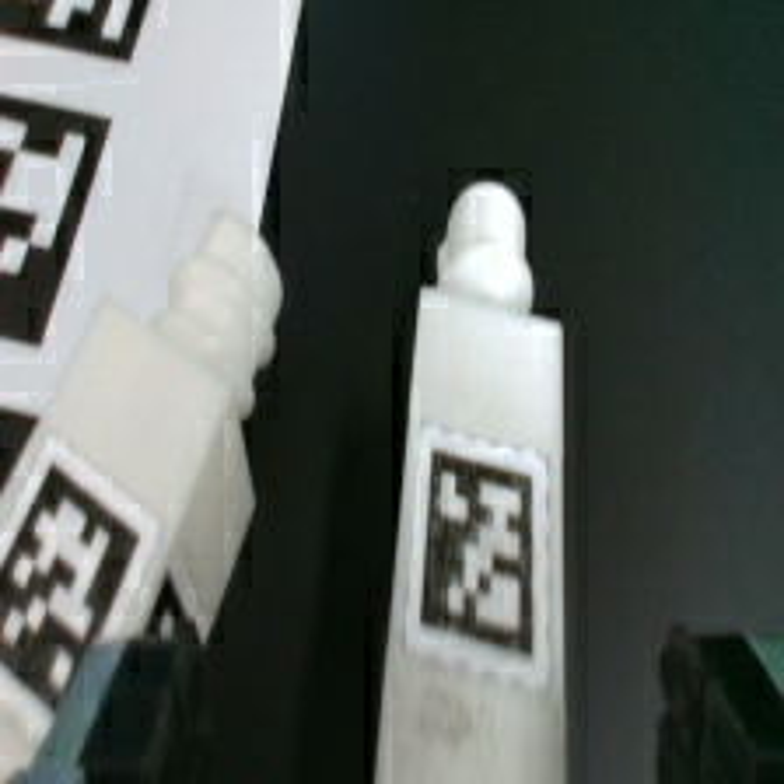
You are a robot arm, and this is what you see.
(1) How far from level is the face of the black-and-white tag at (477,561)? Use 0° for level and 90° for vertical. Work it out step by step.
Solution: Normal (right, down, forward): [0.05, -0.54, -0.84]
Up: [0.06, -0.55, -0.83]
Result: 1 deg.
